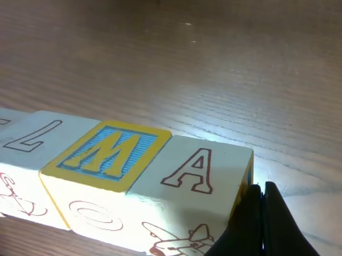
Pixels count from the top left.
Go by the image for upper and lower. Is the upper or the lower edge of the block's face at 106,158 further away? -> Upper
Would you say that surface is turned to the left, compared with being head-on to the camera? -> Yep
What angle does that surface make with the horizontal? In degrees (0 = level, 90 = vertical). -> 62°
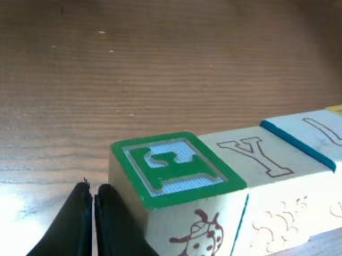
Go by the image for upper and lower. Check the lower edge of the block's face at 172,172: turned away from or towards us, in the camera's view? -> Towards
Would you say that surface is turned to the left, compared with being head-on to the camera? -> Nope
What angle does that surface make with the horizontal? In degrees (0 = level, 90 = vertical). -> 64°
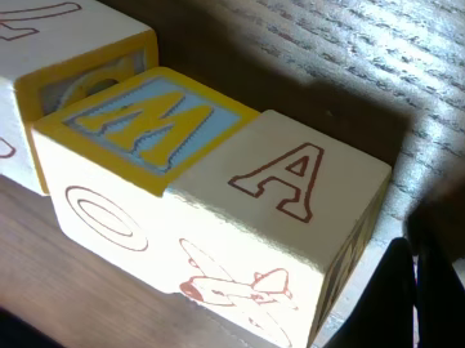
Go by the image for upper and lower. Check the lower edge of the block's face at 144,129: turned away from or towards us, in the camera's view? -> Towards
